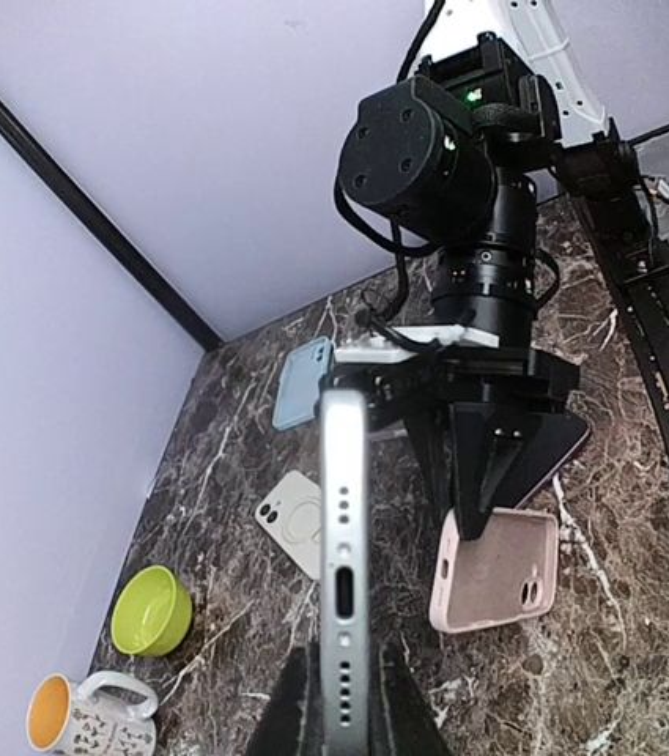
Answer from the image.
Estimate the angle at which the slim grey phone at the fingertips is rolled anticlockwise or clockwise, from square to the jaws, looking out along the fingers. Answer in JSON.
{"direction": "clockwise", "degrees": 1}

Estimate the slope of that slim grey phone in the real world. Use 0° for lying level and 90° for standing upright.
25°

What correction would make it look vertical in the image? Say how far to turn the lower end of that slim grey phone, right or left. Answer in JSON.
{"turn": "none", "degrees": 0}

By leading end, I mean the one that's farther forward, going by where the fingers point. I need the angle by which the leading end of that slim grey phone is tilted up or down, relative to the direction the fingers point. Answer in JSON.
{"direction": "up", "degrees": 49}

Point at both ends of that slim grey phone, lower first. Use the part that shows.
(344, 755) and (345, 389)

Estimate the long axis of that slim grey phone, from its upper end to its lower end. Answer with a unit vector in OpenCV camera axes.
x=0.00, y=0.95, z=-0.31

